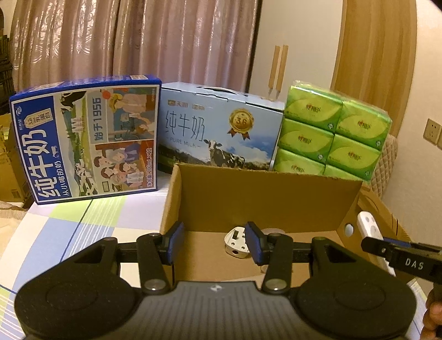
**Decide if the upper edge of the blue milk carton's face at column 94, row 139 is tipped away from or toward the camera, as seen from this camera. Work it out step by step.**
Normal (right, down, forward): [0.44, 0.52, -0.73]
Result: Toward

